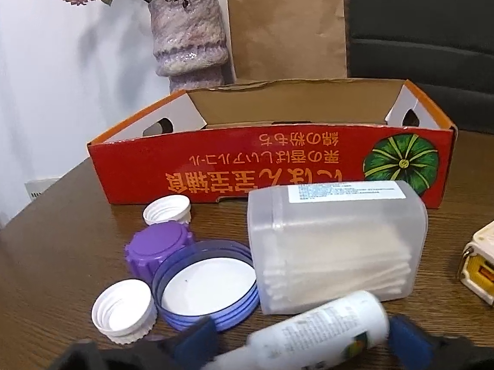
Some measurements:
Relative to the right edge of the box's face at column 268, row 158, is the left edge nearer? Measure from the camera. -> no
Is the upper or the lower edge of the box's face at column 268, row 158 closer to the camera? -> upper
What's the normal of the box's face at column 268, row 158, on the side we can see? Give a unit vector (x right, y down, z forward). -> x=-0.26, y=0.52, z=-0.81
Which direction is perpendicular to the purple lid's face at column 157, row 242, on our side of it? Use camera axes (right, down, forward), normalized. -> x=-0.14, y=-0.88, z=-0.45
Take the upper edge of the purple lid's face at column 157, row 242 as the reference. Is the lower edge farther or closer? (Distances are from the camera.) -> closer
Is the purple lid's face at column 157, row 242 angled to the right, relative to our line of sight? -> no
